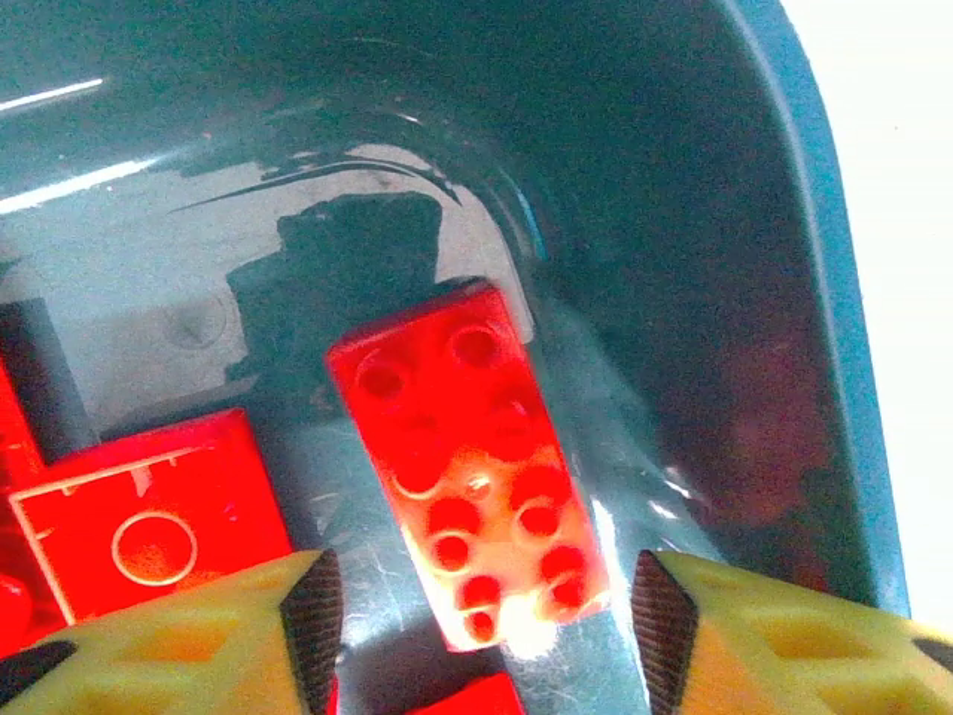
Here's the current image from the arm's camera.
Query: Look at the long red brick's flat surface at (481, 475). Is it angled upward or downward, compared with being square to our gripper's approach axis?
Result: Up.
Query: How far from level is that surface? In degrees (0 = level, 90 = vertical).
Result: 4 degrees.
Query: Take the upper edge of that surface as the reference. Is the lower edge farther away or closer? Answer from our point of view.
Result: Farther away.
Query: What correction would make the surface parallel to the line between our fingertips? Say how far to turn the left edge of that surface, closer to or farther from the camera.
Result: Turn it 8 degrees farther from the camera.
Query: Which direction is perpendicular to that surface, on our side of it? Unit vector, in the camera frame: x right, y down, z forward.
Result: [0.12, 0.13, -0.98]
